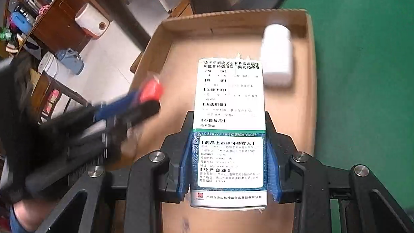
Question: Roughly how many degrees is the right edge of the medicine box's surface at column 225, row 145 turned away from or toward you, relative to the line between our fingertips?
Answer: 1 degree away from me

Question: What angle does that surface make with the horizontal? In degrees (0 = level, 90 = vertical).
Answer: 22 degrees

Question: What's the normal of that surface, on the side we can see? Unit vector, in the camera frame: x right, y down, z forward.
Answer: [-0.06, -0.28, -0.96]

